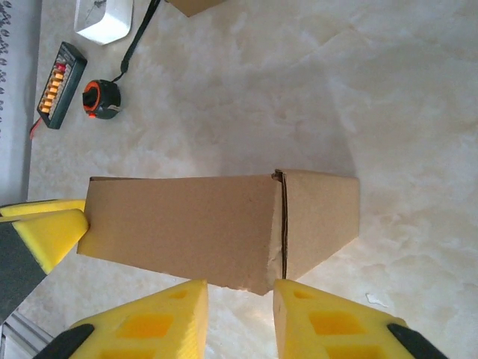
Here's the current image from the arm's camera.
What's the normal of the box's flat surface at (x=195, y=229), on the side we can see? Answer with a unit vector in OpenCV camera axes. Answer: [-0.56, -0.17, -0.81]
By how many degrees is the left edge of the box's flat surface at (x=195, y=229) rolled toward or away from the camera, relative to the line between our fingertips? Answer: away by 34°
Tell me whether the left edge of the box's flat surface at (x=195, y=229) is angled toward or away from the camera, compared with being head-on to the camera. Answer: away
